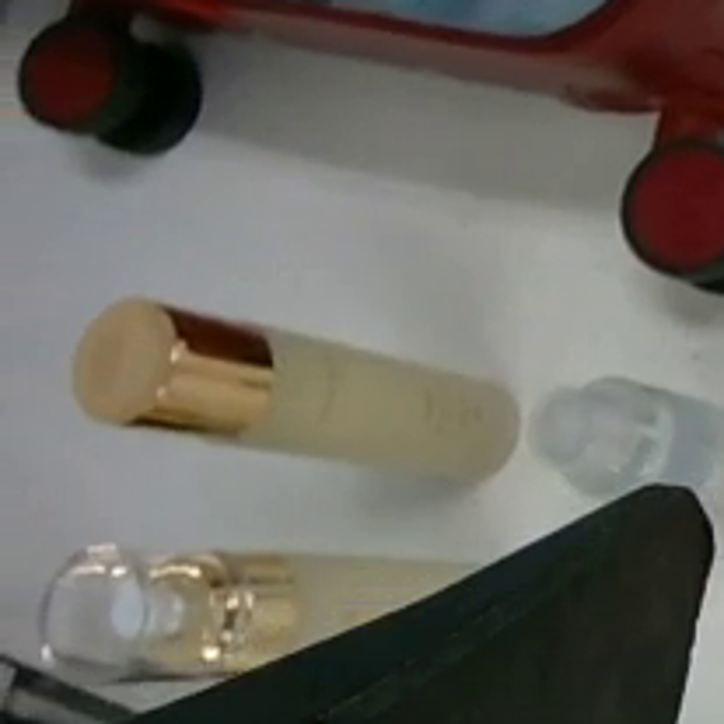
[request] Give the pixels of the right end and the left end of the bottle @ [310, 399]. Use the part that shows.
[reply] [514, 440] and [77, 353]
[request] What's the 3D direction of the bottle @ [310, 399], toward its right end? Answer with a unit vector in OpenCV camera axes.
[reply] [0.67, 0.19, 0.72]
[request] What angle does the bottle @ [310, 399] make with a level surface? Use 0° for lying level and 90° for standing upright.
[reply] 89 degrees
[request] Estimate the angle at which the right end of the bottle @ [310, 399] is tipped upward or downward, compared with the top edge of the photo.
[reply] 11 degrees downward
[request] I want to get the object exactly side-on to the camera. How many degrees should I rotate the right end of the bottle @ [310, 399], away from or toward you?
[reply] turn it 46 degrees toward me
